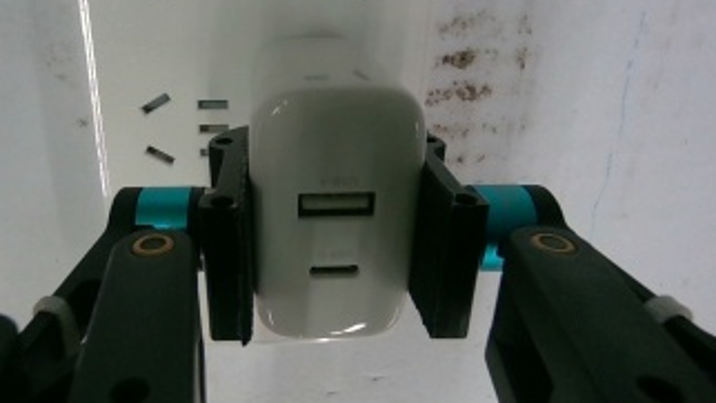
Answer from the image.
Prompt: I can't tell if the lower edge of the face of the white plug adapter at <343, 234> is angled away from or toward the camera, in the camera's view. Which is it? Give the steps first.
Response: Normal (right, down, forward): (0.24, 0.38, -0.89)
Result: away from the camera

